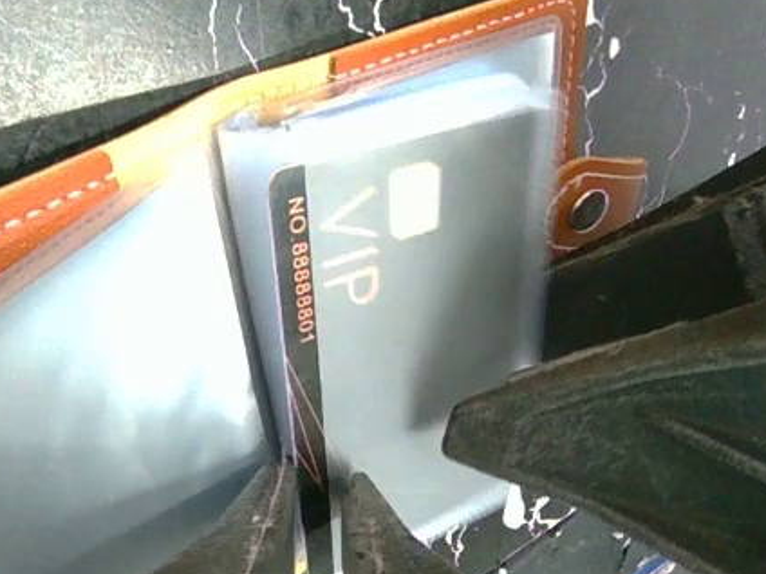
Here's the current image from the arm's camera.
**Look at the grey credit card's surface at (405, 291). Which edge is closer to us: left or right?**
Left.

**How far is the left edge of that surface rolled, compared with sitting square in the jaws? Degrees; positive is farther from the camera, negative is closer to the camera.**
-34

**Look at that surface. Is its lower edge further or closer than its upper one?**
Further.

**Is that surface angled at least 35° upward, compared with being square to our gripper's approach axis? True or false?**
False.

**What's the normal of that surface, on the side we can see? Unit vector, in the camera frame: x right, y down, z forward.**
(0.61, 0.32, -0.73)

